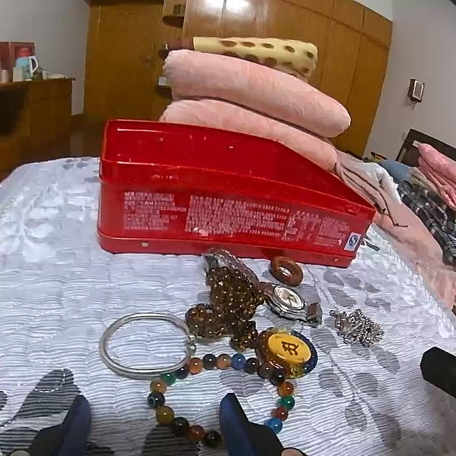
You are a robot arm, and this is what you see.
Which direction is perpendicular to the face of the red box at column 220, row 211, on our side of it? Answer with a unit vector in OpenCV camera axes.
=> [0.31, 0.48, -0.82]
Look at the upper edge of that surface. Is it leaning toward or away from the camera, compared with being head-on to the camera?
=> Toward.
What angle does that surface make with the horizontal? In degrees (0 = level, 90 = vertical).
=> 89°.
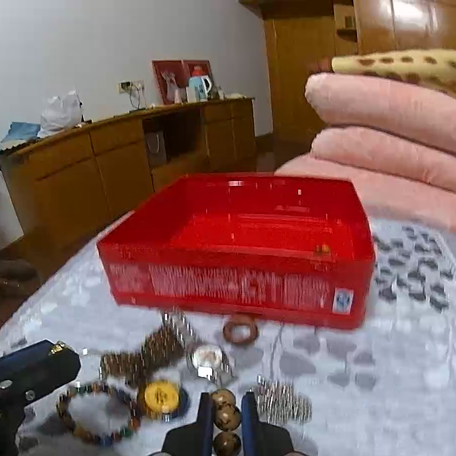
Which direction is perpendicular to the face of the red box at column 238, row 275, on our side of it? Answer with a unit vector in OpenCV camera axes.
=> [-0.26, 0.41, -0.88]
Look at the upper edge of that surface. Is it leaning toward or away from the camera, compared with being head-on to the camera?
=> Toward.
